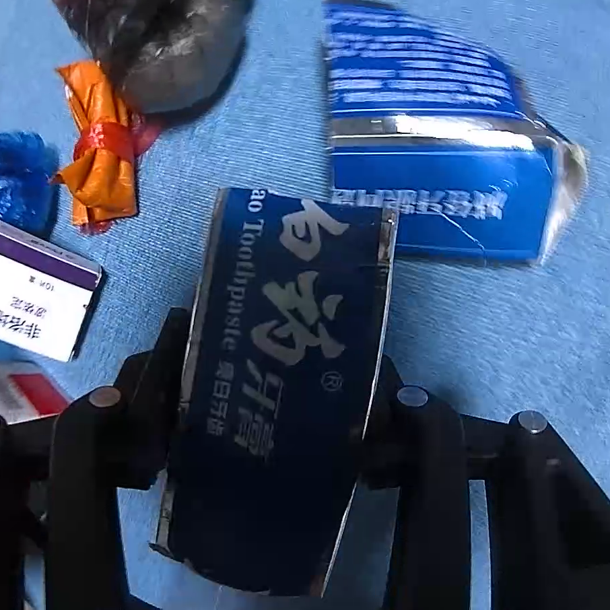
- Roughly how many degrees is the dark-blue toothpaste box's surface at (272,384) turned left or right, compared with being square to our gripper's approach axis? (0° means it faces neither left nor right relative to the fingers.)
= Left by 11°
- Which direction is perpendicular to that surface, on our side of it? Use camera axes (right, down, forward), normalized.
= (-0.03, -0.10, -0.99)
